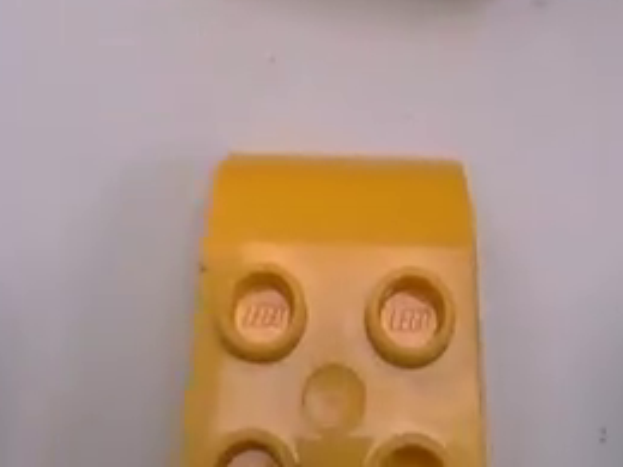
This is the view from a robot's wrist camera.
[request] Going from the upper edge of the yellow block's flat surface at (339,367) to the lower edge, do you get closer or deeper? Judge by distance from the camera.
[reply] closer
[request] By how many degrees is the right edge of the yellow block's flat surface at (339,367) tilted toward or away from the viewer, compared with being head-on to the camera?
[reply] 3° away
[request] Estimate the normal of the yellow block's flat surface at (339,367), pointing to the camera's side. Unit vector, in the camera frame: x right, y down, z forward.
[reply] [0.03, -0.29, -0.96]
